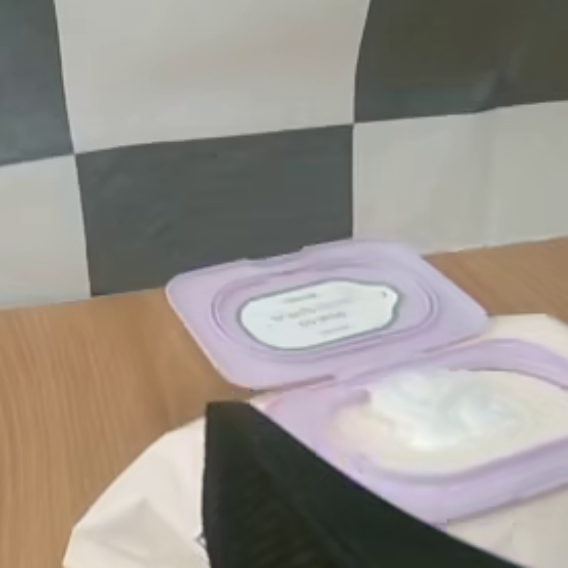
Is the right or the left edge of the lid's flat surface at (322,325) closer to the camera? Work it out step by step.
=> Normal (right, down, forward): (0.14, -0.81, -0.57)
Result: left
